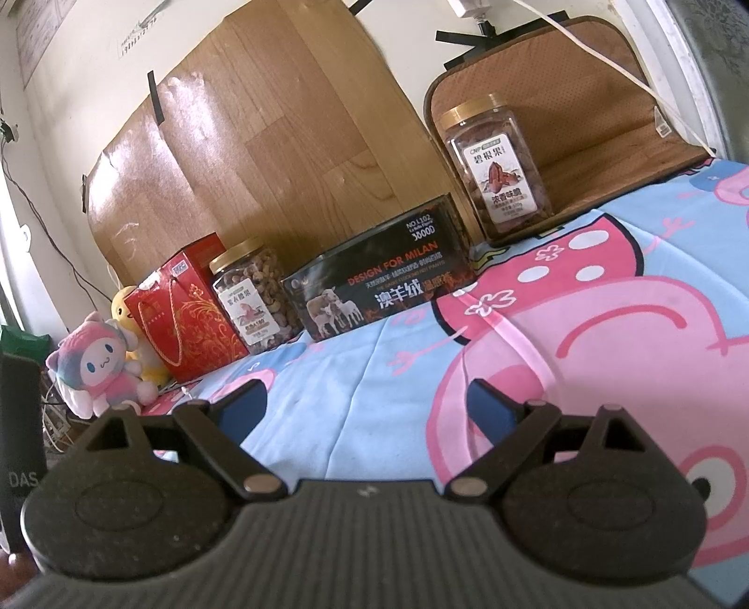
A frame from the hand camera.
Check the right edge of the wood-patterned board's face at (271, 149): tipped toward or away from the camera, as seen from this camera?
Toward the camera.
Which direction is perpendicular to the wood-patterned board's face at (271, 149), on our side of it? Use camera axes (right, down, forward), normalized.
x=-0.17, y=0.44, z=-0.88
